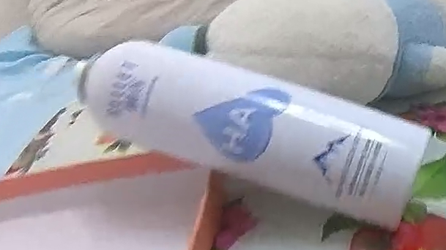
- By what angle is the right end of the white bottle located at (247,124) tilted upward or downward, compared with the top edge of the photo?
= 20 degrees downward
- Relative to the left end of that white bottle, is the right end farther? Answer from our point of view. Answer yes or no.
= No
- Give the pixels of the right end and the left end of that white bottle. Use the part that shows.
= (413,186) and (84,68)
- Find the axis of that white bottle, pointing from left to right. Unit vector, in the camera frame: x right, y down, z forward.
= x=0.88, y=0.33, z=-0.34
